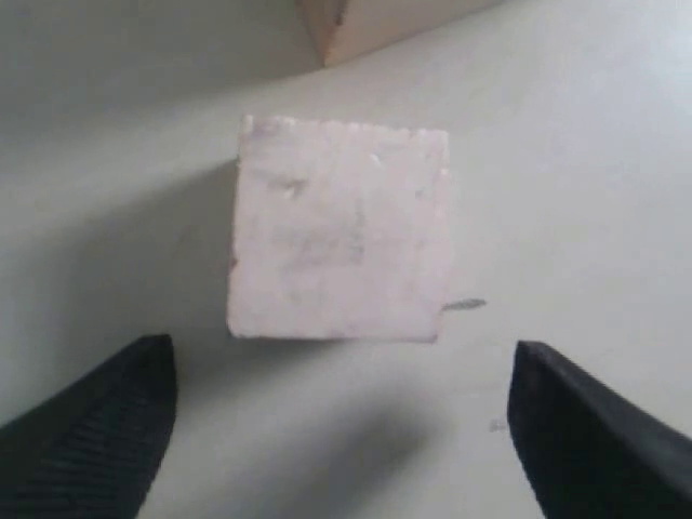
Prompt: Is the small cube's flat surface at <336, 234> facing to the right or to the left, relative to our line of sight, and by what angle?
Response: right by 4 degrees

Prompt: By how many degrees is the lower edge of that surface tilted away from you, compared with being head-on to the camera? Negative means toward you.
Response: -3

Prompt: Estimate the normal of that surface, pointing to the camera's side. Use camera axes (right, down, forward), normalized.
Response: x=0.09, y=-0.01, z=-1.00

